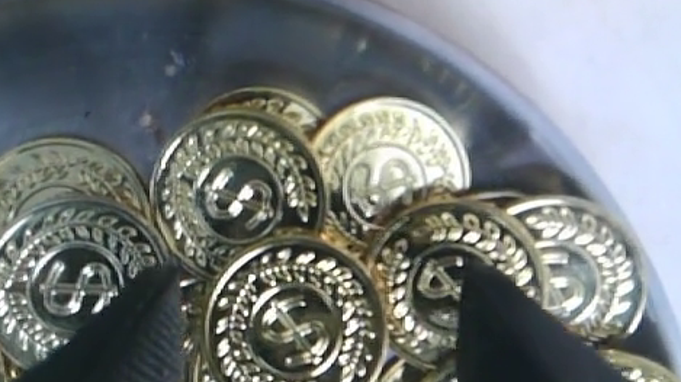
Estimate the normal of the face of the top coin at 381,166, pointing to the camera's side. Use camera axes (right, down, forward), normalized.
x=0.15, y=0.08, z=-0.99
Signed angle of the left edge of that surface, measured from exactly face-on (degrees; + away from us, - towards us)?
-12
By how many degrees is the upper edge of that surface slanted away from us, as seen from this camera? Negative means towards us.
-3
